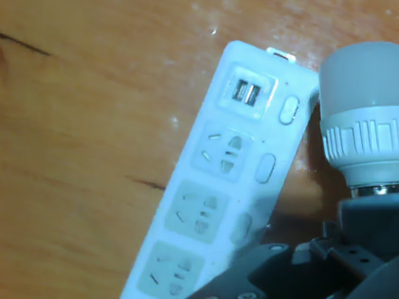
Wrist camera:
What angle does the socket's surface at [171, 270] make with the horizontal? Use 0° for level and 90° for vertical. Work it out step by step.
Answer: Normal (right, down, forward): x=-0.23, y=-0.03, z=-0.97
Up: x=-0.20, y=-0.01, z=-0.98
Result: 2 degrees
